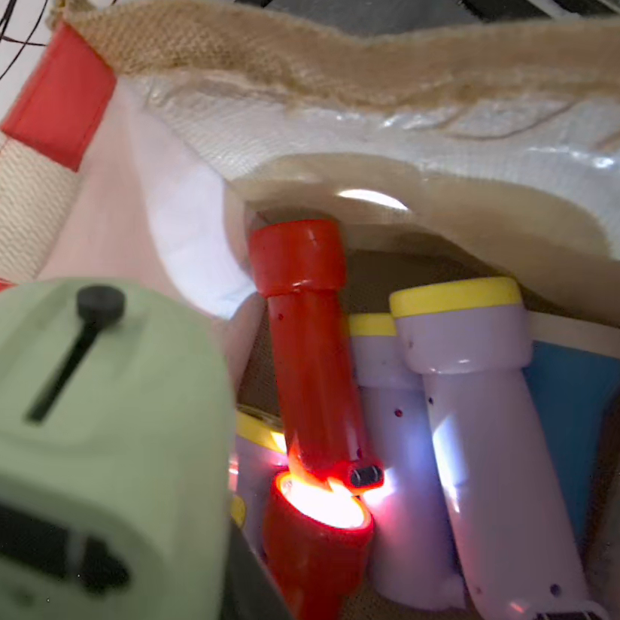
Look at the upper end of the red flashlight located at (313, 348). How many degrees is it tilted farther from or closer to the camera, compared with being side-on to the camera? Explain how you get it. Ends: upper (291, 221); lower (338, 491)
Axis, lower to upper (right, down, forward): (-0.14, -0.99, 0.09)
Result: 2 deg farther from the camera.
